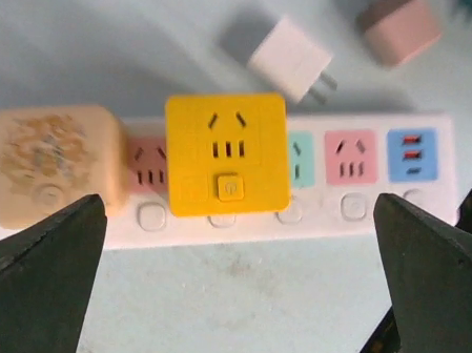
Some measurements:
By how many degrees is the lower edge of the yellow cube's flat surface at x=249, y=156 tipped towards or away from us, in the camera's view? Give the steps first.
Normal (right, down, forward): x=0.10, y=-0.05, z=-0.99
Result: 5 degrees towards us
